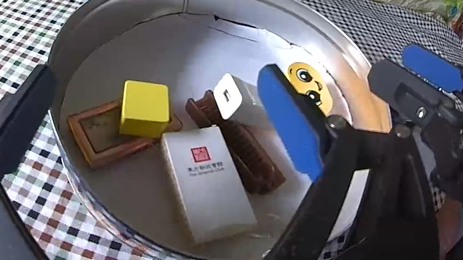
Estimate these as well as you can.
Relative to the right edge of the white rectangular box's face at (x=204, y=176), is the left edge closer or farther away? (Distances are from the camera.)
Closer.
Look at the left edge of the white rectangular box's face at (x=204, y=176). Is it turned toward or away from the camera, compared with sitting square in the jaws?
Toward.
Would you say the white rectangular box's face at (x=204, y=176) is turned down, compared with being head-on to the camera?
No.
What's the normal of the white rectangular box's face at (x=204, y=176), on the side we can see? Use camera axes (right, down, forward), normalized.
[0.37, -0.53, -0.77]
